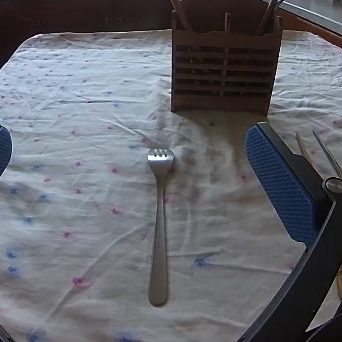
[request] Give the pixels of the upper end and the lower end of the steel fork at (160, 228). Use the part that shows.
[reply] (161, 148) and (157, 306)
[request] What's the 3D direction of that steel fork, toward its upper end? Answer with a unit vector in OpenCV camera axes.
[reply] x=-0.03, y=-0.70, z=0.71
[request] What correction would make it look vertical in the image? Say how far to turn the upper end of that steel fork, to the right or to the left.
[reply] turn it 1° left
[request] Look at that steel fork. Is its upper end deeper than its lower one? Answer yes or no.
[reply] yes
